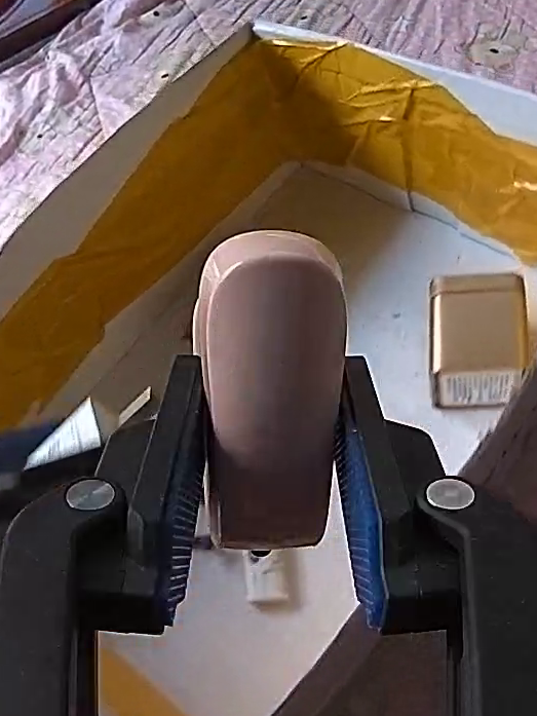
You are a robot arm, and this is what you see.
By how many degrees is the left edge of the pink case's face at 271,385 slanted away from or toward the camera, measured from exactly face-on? 0°
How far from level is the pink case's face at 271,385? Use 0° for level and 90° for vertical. 51°
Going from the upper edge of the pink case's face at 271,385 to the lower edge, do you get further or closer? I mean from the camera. Further
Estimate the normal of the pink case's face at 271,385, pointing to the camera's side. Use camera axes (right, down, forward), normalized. [0.00, 0.38, -0.93]
